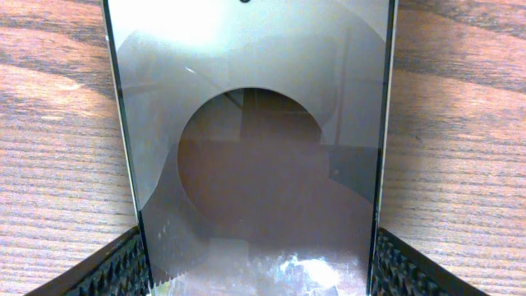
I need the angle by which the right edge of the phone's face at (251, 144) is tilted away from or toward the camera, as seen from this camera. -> Toward by 3 degrees.
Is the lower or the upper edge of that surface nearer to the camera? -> Upper.
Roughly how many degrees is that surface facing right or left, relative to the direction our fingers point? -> 0 degrees.
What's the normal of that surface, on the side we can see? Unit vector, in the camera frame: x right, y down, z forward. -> [0.00, 0.25, -0.97]
